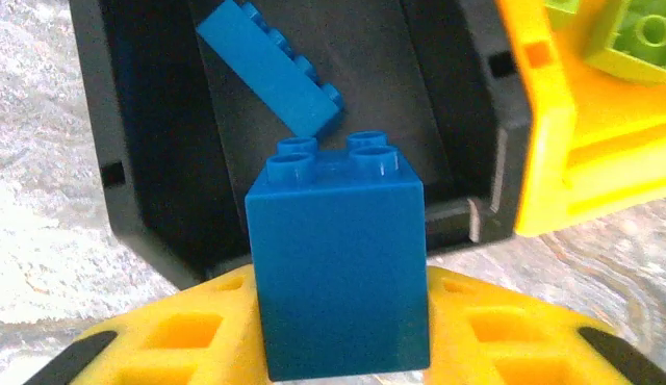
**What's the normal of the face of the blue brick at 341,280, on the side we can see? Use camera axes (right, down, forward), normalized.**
[-0.03, 0.26, -0.97]

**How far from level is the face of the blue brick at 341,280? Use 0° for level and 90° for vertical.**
12 degrees.

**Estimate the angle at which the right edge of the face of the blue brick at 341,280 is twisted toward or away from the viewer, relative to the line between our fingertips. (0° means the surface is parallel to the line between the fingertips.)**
0 degrees.

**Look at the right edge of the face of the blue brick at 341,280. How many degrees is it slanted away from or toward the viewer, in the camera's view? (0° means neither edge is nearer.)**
Toward the viewer by 1 degree.

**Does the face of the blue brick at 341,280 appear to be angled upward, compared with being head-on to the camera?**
No.

